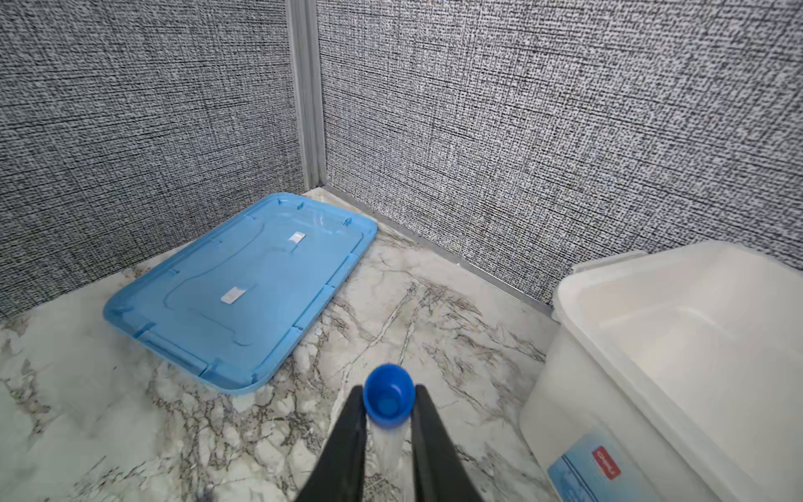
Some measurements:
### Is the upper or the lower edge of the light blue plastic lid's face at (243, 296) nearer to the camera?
Lower

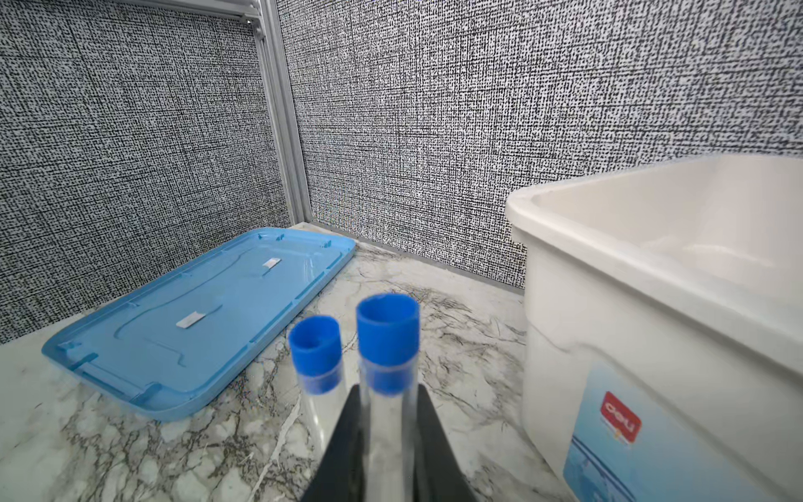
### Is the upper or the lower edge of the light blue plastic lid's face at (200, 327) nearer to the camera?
Lower

